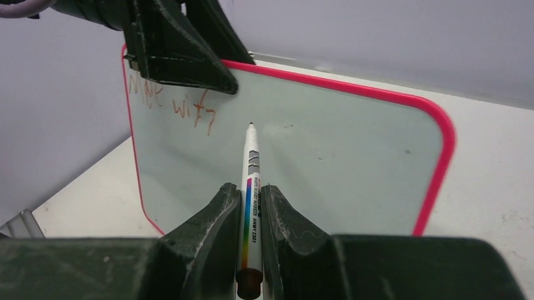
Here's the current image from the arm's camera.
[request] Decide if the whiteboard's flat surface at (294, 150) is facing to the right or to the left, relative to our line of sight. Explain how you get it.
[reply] Normal (right, down, forward): (-0.63, 0.28, -0.72)
Result: Left.
